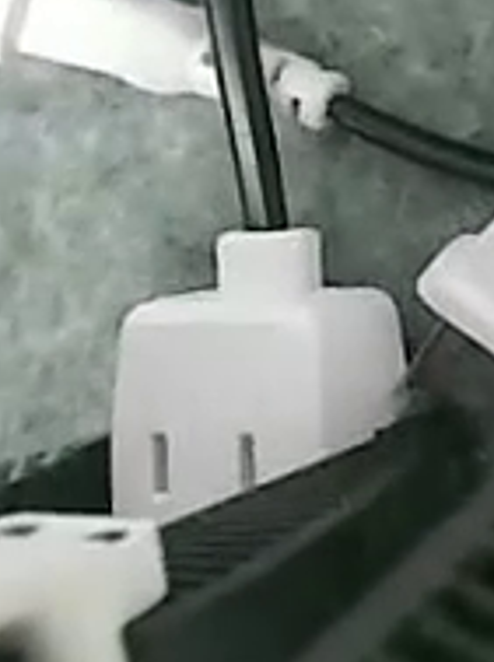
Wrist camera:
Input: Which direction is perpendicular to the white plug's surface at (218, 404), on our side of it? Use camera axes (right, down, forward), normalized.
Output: [-0.57, 0.05, -0.82]
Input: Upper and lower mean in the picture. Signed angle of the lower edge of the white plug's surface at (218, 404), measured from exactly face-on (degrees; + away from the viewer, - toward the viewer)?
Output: 6
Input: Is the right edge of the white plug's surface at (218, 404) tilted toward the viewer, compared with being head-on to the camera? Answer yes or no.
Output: yes
